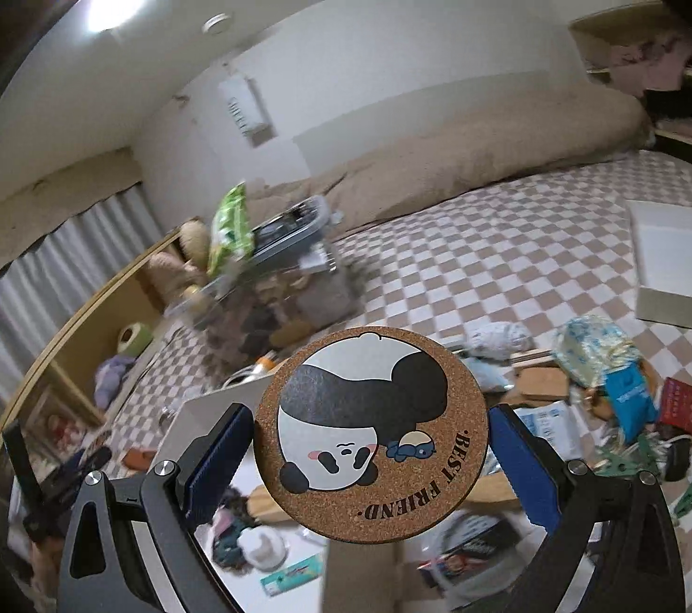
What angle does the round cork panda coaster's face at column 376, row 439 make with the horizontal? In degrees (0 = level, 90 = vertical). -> 23 degrees
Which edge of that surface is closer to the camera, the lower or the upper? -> the lower edge
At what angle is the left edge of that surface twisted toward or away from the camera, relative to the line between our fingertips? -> away from the camera by 5 degrees
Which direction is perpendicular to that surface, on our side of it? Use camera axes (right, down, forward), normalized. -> [-0.14, -0.68, -0.72]
